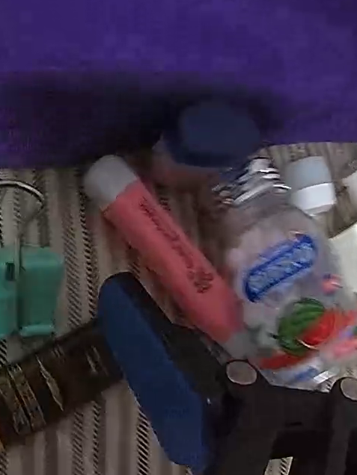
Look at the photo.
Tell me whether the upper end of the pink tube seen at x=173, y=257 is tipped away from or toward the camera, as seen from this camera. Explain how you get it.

Ends: upper x=92, y=166; lower x=248, y=350
Axis, lower to upper (right, down, forward): [-0.67, -0.73, -0.15]
Result: toward

